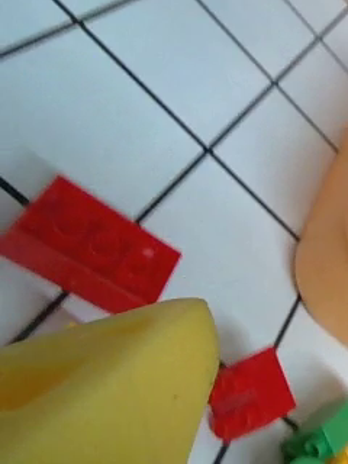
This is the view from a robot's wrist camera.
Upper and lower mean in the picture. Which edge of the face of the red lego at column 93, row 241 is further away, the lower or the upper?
the upper edge
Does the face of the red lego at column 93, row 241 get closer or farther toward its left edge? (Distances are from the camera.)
closer
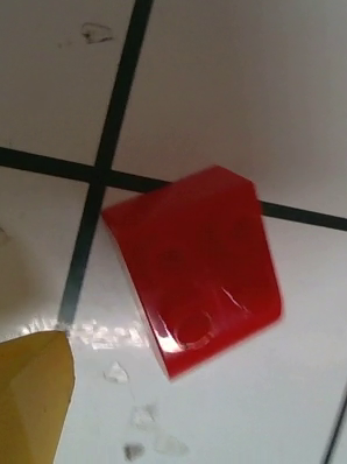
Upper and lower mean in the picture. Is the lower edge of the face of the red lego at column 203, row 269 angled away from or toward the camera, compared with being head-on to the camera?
away from the camera
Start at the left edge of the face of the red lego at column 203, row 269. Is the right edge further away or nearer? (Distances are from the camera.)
further away
